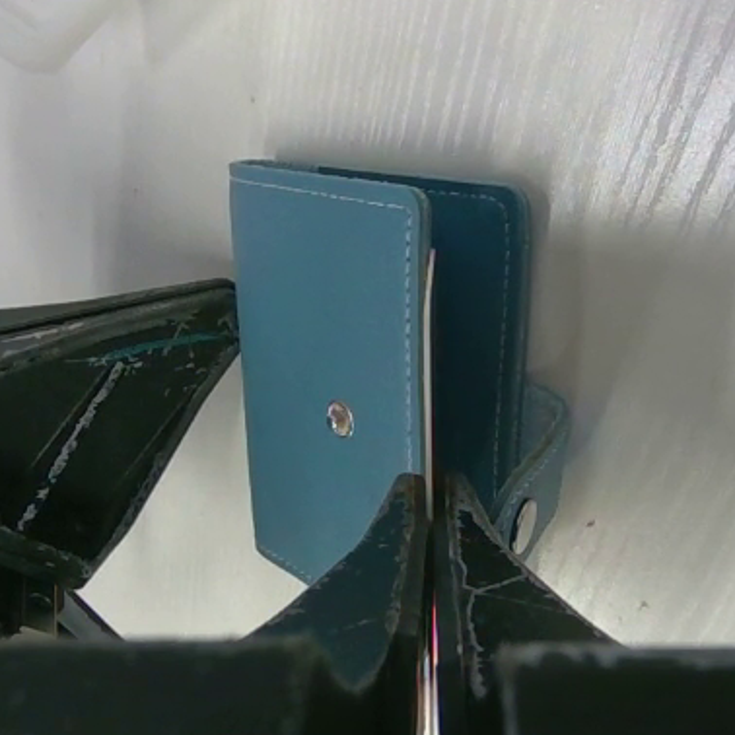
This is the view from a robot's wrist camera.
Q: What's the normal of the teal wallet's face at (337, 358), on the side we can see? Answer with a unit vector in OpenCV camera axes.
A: x=-0.72, y=0.24, z=-0.64
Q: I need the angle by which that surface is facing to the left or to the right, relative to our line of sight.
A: 50 degrees left.
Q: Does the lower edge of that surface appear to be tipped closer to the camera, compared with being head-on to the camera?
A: Nope.
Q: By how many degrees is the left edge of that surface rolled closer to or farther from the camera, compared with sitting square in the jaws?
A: 42 degrees farther.
